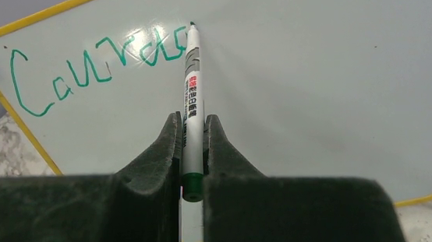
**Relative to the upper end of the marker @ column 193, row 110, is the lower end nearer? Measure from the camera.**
Yes

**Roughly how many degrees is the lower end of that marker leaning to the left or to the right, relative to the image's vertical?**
0 degrees

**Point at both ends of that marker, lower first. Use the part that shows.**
column 193, row 201 and column 192, row 22

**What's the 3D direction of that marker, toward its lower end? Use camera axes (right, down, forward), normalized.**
(0.06, 0.65, -0.75)

